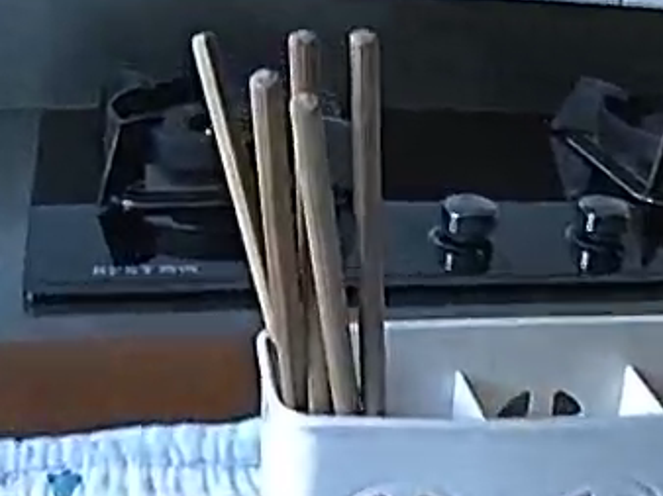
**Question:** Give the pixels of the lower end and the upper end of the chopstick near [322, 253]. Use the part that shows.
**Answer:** [343, 414] and [303, 92]

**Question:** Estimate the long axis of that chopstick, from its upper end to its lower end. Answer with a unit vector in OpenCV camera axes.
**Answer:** (0.10, 0.86, 0.51)

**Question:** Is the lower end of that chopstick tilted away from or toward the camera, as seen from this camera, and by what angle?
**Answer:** 31° away

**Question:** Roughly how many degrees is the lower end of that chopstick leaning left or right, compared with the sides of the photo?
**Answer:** 7° right

